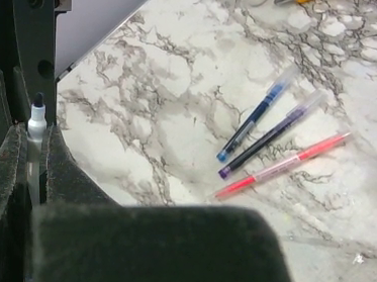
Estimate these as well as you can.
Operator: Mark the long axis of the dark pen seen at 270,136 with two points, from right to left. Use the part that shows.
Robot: 322,93 and 221,176
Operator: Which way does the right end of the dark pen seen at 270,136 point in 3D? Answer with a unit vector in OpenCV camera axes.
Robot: (0.75, -0.66, 0.00)
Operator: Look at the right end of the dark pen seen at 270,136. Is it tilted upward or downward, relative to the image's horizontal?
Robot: upward
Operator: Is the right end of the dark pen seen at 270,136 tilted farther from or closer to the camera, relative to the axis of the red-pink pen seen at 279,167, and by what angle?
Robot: 7 deg farther from the camera
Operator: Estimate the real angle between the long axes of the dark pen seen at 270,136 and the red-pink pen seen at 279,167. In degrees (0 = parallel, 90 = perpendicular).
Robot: 14 deg
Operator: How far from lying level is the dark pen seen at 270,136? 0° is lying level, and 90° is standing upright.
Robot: 1 deg
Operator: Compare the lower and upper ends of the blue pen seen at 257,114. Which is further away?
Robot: the upper end
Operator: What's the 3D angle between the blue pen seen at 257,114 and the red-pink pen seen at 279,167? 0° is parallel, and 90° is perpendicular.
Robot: 28 deg
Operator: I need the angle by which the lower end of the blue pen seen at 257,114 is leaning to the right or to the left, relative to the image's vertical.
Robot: 40 deg to the left
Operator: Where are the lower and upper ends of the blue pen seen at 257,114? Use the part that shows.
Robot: 219,159 and 296,66
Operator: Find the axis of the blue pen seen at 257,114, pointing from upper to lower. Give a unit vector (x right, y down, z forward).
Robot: (-0.62, 0.76, -0.19)
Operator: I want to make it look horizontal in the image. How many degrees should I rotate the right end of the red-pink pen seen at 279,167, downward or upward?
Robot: turn it 25 deg downward
